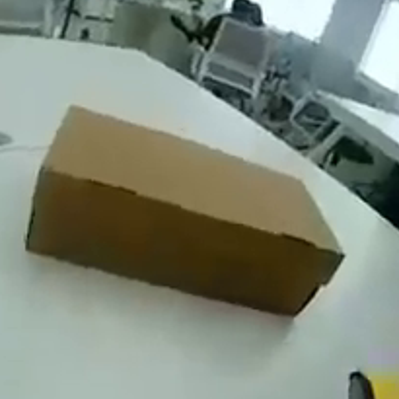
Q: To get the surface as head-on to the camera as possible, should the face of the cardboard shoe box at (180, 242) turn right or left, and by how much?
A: Turn it 4° left
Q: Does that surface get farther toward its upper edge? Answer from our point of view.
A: Nope
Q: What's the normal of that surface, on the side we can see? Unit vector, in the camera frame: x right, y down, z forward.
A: x=0.09, y=0.55, z=-0.83
